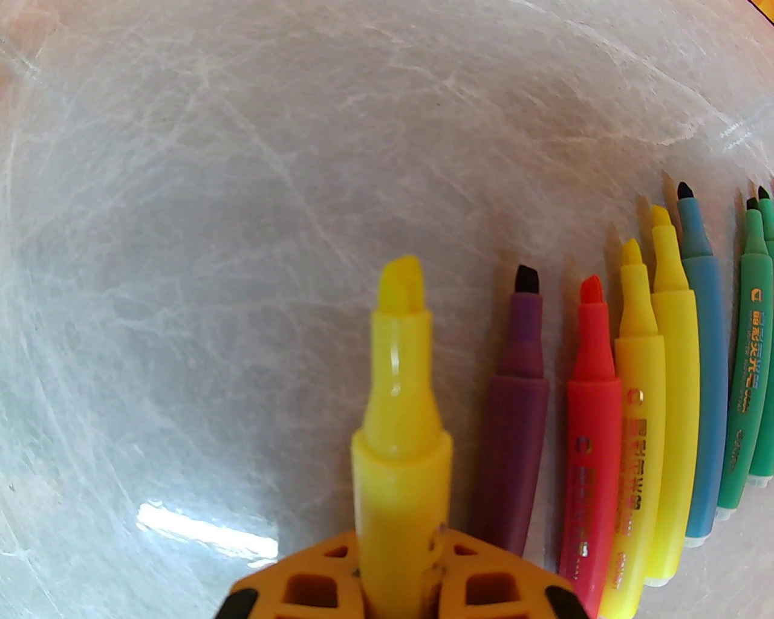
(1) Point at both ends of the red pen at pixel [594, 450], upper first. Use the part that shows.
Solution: [588, 276] and [573, 618]
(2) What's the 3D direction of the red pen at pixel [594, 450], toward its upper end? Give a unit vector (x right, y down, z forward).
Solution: x=-0.06, y=-0.99, z=0.08
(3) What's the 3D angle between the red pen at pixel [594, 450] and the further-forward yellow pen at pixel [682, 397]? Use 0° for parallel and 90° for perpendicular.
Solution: 3 deg
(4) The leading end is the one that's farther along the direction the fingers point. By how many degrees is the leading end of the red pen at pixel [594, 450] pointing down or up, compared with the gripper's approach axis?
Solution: 61 deg up
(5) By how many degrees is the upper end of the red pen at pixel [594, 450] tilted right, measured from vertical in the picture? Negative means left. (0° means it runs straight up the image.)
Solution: 3
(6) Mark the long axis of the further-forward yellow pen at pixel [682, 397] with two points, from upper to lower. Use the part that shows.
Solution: [656, 206] and [661, 586]
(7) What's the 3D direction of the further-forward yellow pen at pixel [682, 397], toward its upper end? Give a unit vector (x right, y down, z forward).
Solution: x=-0.09, y=-0.99, z=0.12
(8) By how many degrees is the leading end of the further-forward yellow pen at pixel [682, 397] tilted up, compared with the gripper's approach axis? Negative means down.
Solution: 59
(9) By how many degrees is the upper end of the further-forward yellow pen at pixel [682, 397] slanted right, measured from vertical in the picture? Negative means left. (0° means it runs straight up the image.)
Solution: -1
